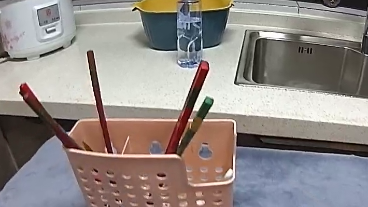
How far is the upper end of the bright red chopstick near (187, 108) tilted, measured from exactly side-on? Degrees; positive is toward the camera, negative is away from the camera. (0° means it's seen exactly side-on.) 34
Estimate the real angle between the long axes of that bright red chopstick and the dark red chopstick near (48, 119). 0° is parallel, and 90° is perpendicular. 41°.
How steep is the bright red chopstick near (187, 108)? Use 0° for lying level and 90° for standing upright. 67°.
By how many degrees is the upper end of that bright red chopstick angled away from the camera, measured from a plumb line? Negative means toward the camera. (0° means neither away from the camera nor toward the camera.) -8
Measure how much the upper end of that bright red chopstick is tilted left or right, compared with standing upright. 21° right.
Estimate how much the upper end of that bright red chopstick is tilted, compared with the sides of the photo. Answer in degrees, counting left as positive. -22
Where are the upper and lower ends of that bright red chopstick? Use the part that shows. (206, 61) and (169, 154)
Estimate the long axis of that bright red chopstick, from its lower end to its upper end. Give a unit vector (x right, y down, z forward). (0.31, -0.78, -0.54)
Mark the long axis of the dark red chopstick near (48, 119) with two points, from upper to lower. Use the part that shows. (19, 85) and (77, 152)
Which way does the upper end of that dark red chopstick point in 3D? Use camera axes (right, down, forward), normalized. (-0.38, -0.70, -0.60)
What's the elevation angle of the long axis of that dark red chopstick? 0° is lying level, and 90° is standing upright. 67°.
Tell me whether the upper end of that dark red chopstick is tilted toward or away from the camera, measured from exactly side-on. Toward the camera.
